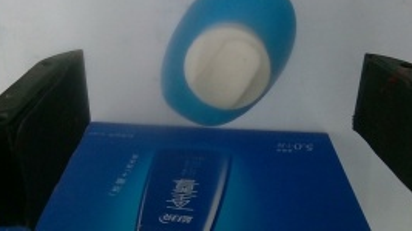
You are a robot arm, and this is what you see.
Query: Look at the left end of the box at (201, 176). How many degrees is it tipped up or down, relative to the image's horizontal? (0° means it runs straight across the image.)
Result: 3° up
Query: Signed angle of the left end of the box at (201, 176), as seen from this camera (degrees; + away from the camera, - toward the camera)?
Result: 4
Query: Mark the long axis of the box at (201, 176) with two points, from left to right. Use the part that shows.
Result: (47, 168) and (363, 183)
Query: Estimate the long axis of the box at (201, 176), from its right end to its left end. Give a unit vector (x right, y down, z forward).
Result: x=-1.00, y=-0.02, z=0.05
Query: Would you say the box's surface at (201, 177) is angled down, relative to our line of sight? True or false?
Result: false
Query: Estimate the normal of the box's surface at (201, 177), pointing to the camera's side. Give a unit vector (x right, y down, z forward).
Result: x=-0.01, y=-0.88, z=-0.47
